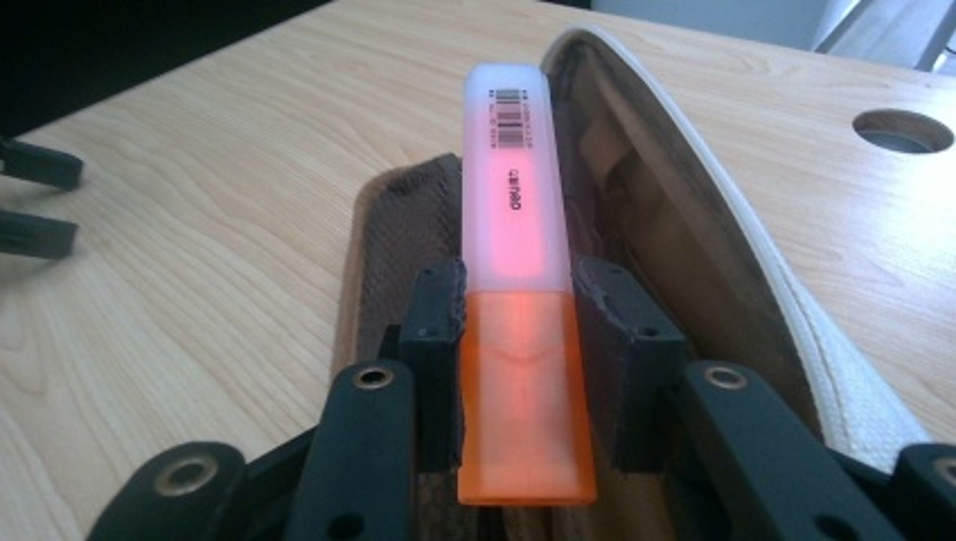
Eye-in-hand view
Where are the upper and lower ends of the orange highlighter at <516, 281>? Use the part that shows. <502, 62> and <531, 504>
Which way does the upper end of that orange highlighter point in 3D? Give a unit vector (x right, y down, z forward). [-0.02, -0.85, 0.53]
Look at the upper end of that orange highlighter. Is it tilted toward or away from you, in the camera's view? Away
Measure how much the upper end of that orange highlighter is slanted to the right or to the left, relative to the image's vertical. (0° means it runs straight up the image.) 4 degrees left
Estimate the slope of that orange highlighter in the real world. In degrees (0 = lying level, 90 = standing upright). 11 degrees
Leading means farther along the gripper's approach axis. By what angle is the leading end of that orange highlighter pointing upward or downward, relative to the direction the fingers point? 40 degrees up
